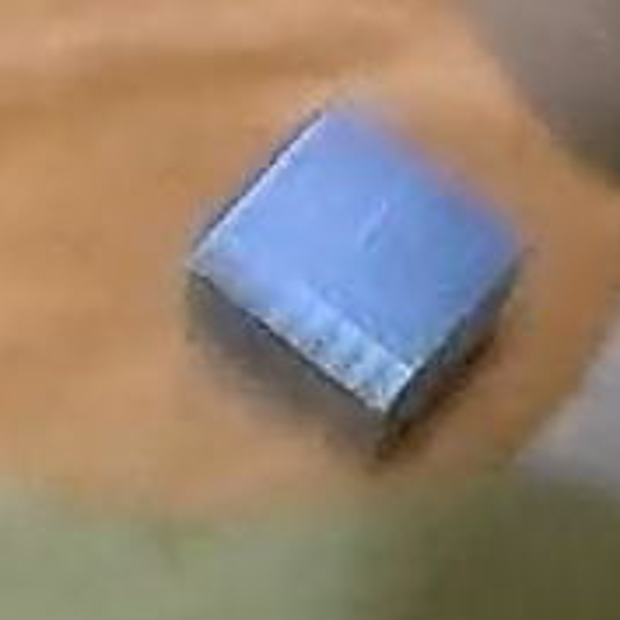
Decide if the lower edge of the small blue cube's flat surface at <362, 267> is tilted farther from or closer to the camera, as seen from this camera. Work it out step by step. Normal (right, down, forward): x=0.02, y=-0.44, z=-0.90
Result: Closer.
